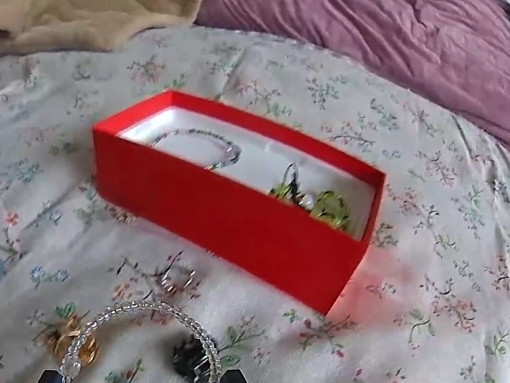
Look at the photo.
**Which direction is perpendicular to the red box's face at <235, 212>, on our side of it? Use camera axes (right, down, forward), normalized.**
(-0.41, 0.42, -0.81)

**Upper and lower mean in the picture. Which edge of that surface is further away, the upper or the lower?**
lower

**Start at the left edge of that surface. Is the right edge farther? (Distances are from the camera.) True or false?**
false

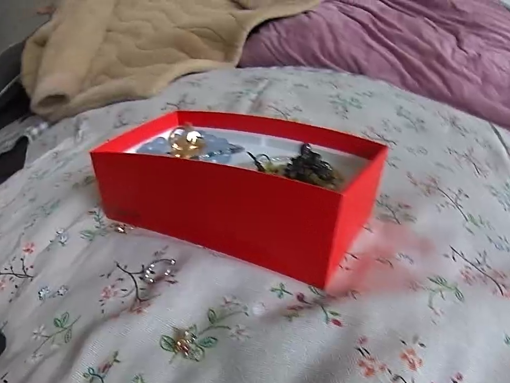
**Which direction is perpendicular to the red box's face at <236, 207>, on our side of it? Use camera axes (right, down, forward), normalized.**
(-0.52, 0.37, -0.77)

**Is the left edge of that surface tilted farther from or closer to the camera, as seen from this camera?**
farther

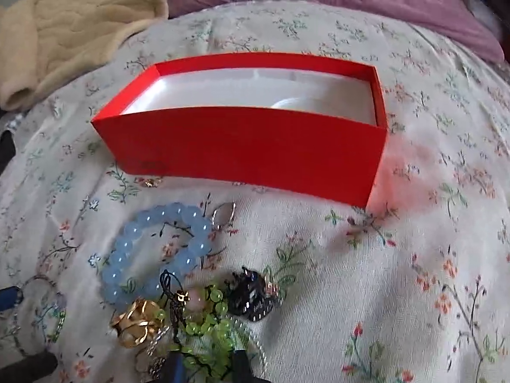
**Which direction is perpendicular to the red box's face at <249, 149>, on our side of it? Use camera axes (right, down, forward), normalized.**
(-0.31, 0.71, -0.64)

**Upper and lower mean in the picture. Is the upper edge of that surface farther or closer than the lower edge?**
closer

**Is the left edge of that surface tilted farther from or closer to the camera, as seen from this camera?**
farther

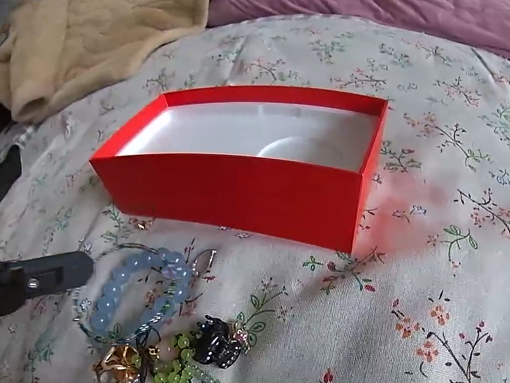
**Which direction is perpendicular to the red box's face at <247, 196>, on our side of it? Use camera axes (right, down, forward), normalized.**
(-0.40, 0.63, -0.67)

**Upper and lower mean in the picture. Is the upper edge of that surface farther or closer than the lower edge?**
closer

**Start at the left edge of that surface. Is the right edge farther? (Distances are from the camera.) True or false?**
false

